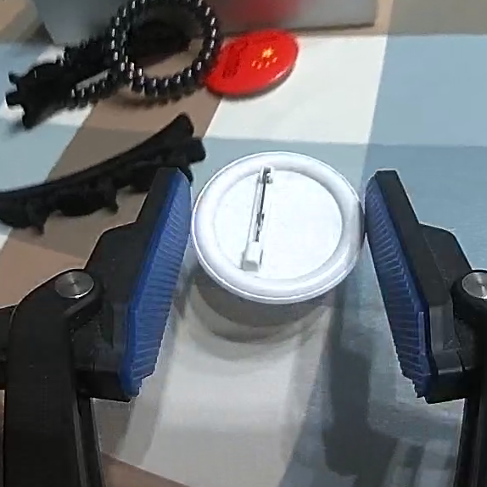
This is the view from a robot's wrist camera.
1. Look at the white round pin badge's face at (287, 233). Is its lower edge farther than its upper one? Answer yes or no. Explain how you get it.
Normal (right, down, forward): x=-0.09, y=-0.44, z=-0.89
Result: No
